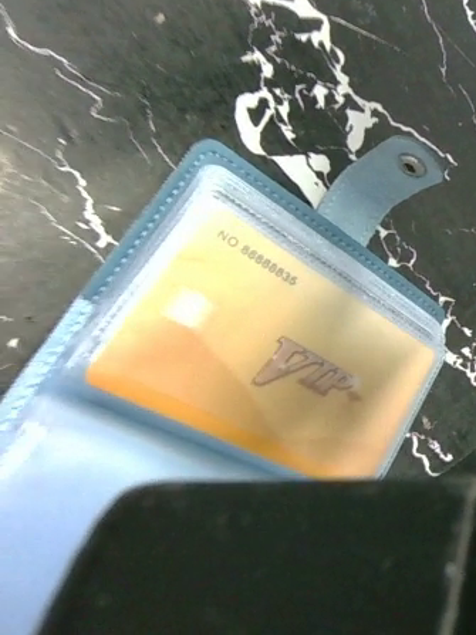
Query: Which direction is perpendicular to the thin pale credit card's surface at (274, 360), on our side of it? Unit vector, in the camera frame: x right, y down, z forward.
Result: [0.33, 0.01, -0.95]
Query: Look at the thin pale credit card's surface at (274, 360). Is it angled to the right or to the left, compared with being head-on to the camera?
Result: Right
